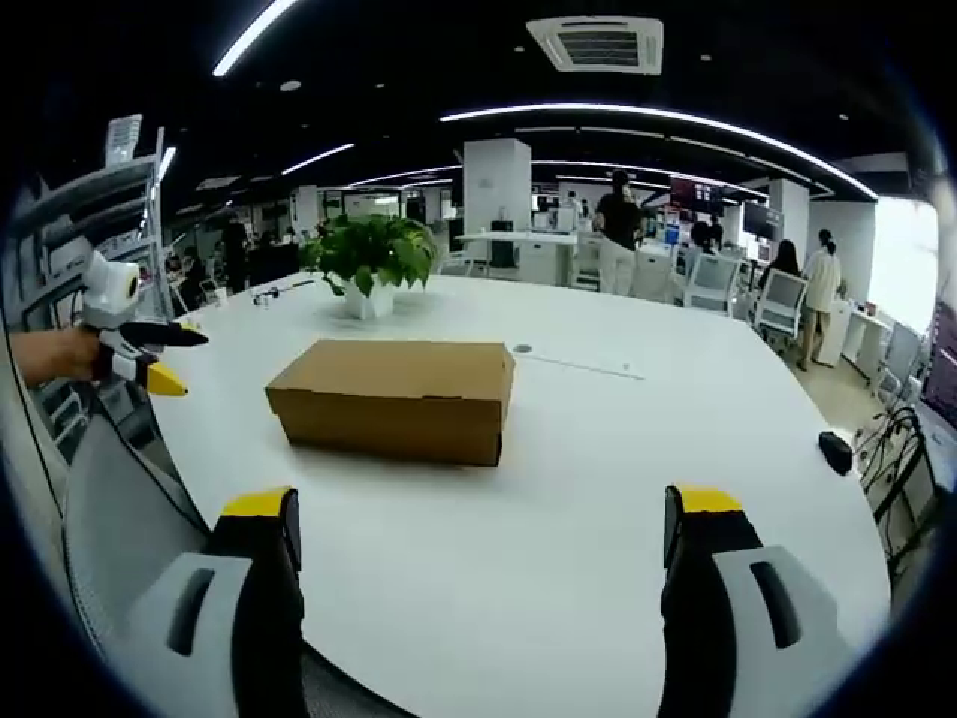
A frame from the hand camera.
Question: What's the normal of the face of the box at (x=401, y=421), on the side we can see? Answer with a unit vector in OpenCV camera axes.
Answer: (-0.08, 0.47, -0.88)

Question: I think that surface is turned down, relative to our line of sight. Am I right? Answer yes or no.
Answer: yes

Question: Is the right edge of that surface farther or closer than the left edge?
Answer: closer

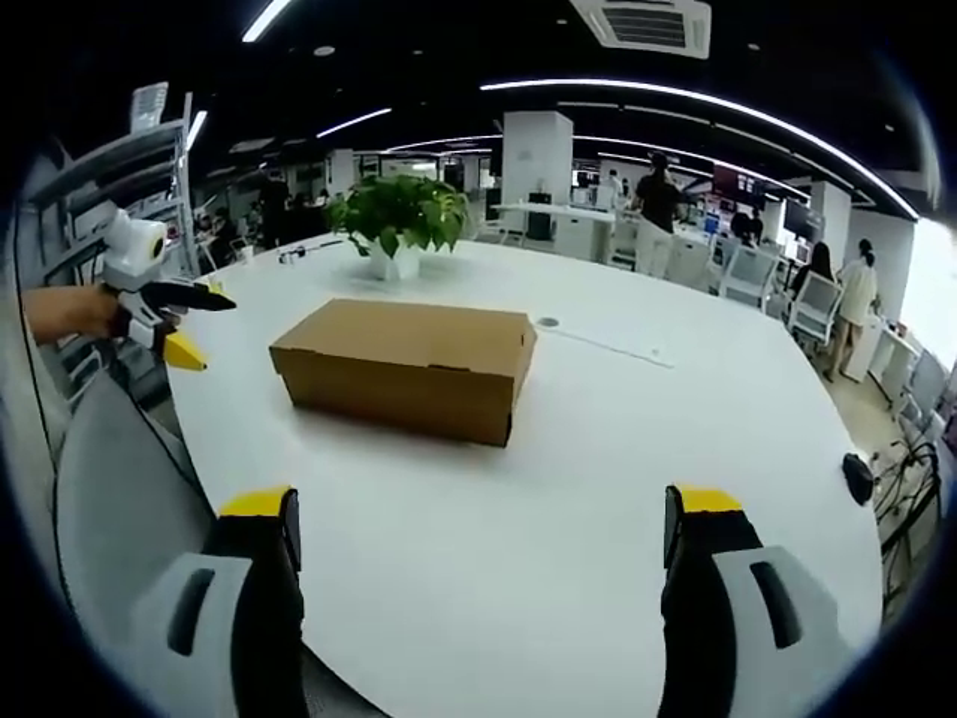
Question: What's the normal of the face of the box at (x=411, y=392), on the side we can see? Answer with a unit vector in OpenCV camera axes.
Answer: (-0.20, 0.54, -0.82)

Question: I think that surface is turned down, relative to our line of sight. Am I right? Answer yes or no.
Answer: yes

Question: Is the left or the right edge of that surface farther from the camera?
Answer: left

